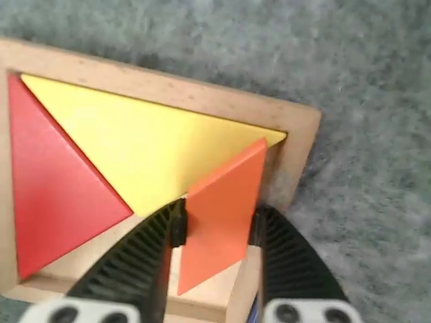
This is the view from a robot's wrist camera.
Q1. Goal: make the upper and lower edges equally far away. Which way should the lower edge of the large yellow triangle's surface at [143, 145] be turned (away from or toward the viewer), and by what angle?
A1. turn it 22 degrees toward the viewer

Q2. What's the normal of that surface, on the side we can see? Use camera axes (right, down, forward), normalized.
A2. [-0.05, 0.41, -0.91]

